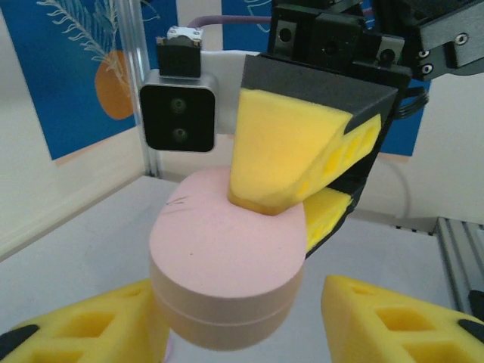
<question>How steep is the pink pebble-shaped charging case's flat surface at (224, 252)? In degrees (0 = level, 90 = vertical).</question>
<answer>11°</answer>
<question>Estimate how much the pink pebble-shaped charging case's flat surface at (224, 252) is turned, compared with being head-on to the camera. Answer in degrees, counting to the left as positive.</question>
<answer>-1</answer>
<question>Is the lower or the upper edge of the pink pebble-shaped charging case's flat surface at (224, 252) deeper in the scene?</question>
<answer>the upper edge</answer>
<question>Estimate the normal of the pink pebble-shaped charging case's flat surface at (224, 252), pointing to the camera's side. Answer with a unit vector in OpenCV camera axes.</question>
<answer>[0.06, -0.79, -0.61]</answer>
